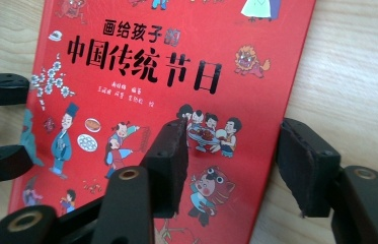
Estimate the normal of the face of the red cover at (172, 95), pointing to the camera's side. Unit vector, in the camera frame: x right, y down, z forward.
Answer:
[-0.42, 0.00, -0.91]
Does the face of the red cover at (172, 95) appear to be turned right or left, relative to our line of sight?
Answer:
Left
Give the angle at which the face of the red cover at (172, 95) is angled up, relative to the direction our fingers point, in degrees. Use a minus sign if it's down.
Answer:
18
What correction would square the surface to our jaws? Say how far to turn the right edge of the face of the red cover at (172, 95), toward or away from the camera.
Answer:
Turn it away from the camera by 18 degrees
